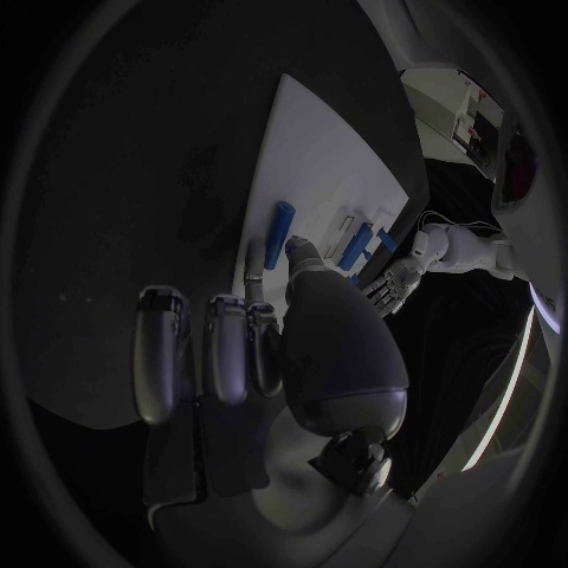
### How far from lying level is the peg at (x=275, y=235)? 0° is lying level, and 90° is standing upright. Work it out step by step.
Ends: lower (x=265, y=269); upper (x=286, y=202)
Axis, upper to lower (right, down, forward): (-0.33, 0.59, 0.74)
Up: (0.52, 0.73, -0.44)
Result: 4°

